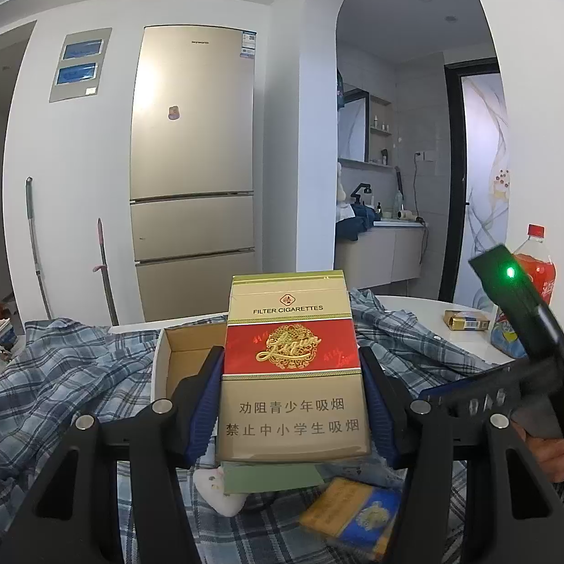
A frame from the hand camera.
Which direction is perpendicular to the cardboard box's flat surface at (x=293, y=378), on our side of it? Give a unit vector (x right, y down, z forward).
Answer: [-0.08, -0.64, -0.76]
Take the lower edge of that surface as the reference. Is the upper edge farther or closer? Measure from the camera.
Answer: farther
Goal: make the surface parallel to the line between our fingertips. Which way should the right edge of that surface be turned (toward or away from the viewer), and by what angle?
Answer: turn it away from the viewer by 4°
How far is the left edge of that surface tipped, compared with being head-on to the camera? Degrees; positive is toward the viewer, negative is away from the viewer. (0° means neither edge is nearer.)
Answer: -3
